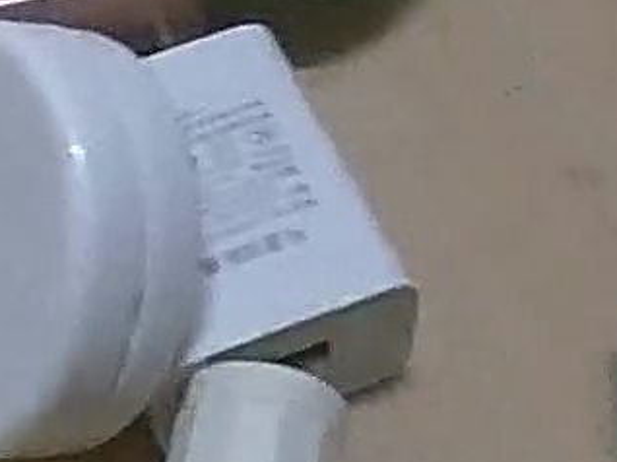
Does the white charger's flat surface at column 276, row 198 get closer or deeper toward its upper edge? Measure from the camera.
deeper
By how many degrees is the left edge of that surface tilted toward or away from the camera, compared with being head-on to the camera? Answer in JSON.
{"direction": "toward", "degrees": 5}
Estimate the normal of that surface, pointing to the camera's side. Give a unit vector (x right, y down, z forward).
[0.10, -0.55, -0.83]
